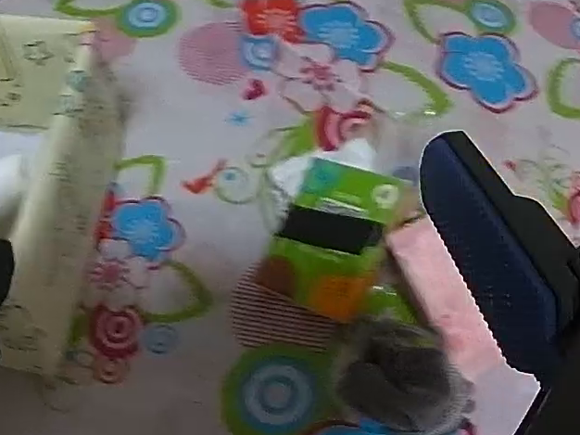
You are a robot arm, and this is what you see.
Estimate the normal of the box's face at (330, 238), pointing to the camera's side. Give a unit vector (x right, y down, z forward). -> (-0.33, -0.31, -0.89)
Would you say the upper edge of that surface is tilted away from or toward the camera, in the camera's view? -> away
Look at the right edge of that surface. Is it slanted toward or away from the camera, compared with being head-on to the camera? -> toward
